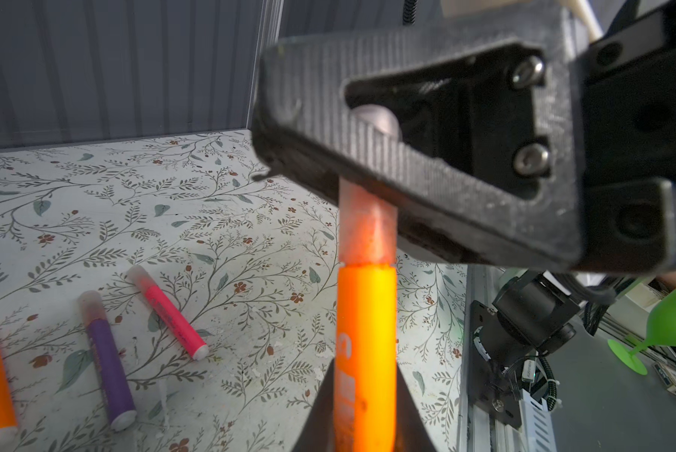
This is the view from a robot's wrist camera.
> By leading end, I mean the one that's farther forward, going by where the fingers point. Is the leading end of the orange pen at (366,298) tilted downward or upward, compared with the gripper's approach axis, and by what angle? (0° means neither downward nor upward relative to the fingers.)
60° up
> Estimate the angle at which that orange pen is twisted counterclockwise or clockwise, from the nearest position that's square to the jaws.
1° CW
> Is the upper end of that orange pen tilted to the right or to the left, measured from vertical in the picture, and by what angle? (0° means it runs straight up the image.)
0°
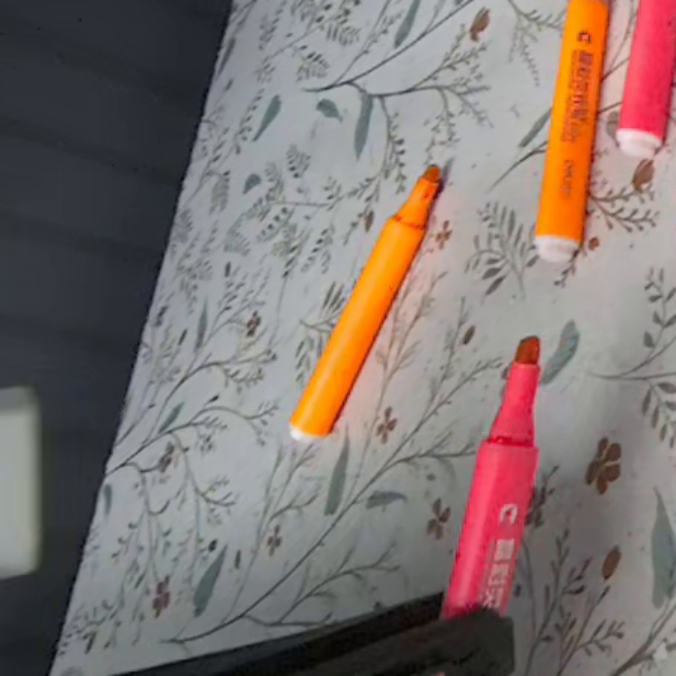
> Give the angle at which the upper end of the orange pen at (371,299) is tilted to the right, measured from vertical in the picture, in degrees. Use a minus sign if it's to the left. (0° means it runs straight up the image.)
26
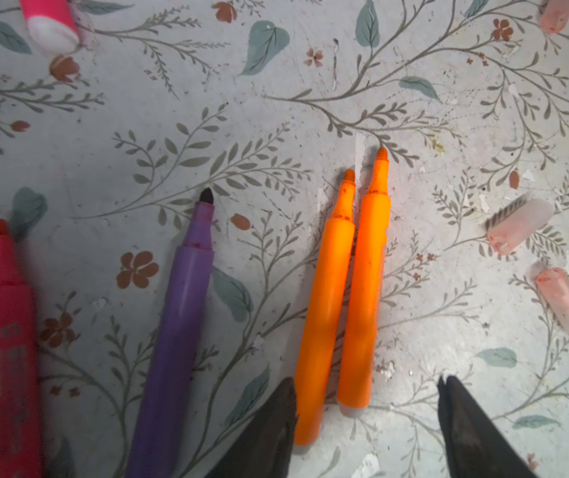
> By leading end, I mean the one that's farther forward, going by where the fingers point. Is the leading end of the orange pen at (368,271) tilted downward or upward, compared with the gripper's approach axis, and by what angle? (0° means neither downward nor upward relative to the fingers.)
55° up
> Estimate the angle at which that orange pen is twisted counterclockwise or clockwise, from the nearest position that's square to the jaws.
10° CW
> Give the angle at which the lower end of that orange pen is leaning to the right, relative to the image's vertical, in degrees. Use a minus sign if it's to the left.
-7
